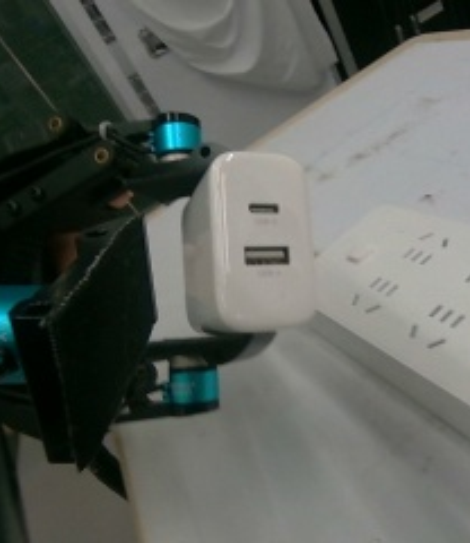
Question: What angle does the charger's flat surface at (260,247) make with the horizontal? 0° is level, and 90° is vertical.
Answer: 62 deg

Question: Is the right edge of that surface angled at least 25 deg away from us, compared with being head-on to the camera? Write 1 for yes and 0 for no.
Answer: 0

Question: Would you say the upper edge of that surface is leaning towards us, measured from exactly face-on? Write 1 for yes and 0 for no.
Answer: 0

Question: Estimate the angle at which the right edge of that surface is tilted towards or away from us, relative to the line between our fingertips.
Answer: 17 deg away

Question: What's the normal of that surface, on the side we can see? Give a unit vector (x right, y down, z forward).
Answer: (0.20, -0.16, -0.97)

